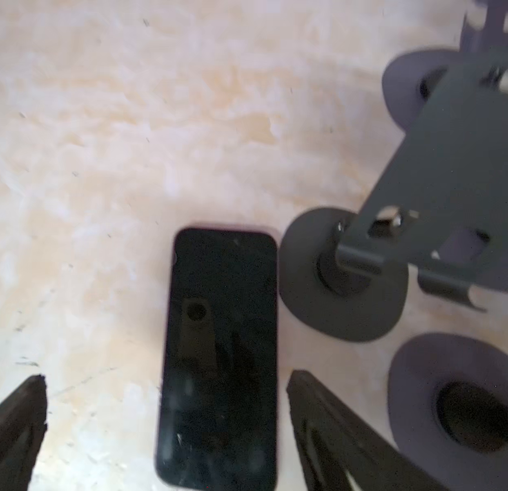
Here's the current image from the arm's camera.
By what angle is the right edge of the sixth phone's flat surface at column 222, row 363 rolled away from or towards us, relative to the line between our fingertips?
6 deg towards us

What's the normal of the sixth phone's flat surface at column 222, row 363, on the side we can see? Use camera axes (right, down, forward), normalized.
(0.21, -0.24, -0.95)

